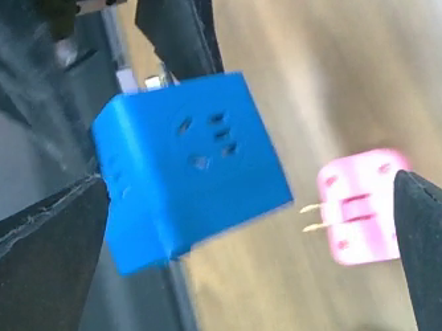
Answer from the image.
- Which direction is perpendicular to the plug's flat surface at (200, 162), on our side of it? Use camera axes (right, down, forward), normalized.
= x=0.44, y=-0.30, z=-0.85
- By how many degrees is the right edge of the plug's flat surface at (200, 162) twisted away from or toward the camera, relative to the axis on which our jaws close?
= 32° away from the camera
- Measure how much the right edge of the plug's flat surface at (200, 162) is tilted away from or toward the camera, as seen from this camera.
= 26° away from the camera
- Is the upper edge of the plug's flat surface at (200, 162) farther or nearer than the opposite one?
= farther
